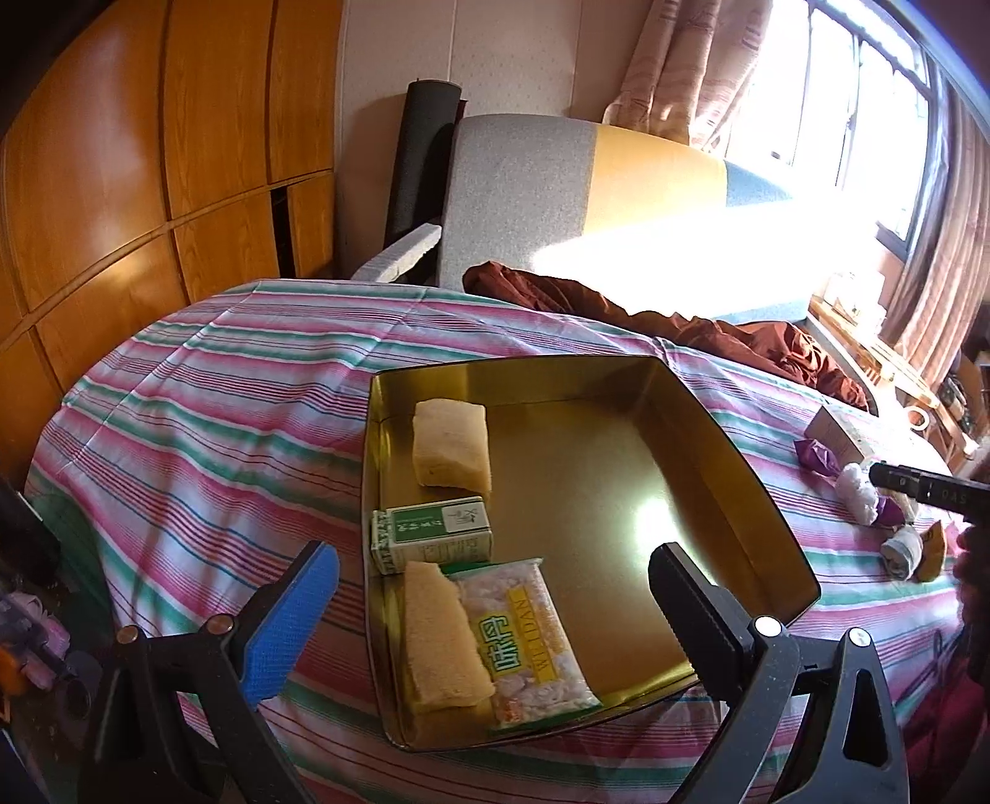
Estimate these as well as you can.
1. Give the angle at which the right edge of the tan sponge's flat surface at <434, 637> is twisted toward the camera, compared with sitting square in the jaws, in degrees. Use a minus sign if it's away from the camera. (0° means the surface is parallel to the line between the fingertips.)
-2
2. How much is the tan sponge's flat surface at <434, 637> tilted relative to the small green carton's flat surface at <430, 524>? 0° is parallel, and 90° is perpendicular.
4 degrees.
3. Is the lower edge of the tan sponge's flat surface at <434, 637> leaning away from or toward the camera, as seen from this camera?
Toward.
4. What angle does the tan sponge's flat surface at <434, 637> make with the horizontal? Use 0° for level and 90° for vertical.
5 degrees.
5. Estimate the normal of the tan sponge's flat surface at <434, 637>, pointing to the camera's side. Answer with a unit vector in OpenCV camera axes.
(0.05, -0.83, -0.56)
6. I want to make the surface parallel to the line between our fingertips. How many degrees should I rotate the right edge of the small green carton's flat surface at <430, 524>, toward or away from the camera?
Turn it toward the camera by 2 degrees.
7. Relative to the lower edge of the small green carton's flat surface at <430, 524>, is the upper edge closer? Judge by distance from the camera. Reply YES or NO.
NO
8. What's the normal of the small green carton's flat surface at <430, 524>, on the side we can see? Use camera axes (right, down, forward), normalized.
(0.05, -0.79, -0.61)
